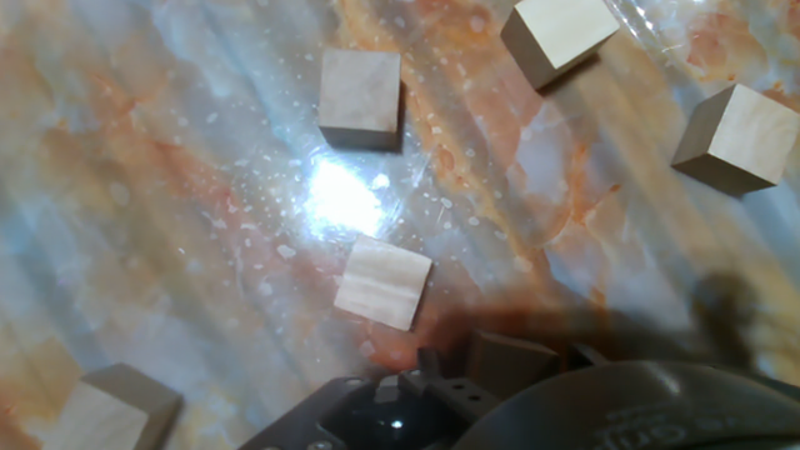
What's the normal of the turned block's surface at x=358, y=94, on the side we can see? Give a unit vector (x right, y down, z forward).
(-0.01, -0.03, -1.00)
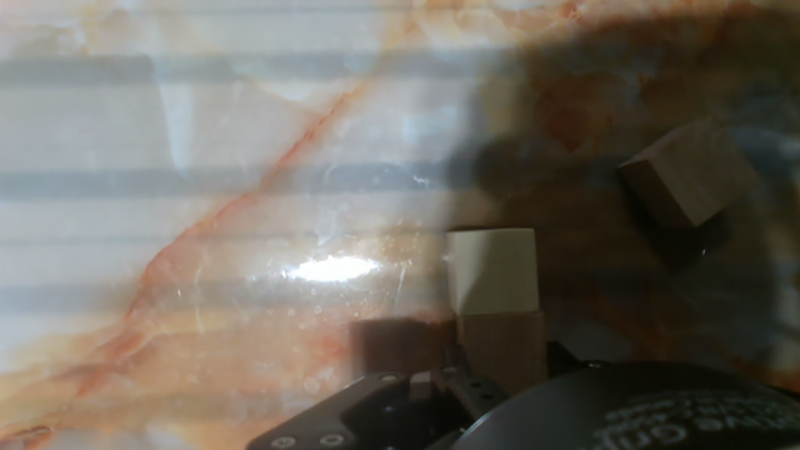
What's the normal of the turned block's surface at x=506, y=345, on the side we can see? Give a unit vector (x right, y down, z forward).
(-0.11, -0.08, -0.99)
